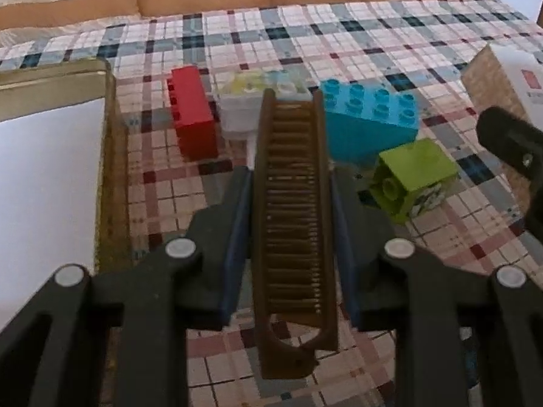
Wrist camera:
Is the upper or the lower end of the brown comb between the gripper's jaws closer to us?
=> the lower end
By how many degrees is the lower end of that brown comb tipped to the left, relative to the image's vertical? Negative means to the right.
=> -1
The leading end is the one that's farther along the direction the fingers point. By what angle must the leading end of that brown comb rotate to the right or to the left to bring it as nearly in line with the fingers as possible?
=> turn it 1° to the right
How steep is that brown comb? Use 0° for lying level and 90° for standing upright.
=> 13°
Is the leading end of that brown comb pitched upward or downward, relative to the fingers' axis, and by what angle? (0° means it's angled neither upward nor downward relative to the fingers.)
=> 33° upward
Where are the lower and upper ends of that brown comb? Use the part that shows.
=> (295, 379) and (291, 89)
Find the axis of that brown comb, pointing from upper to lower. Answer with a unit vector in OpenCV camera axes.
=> (-0.02, 0.92, -0.39)
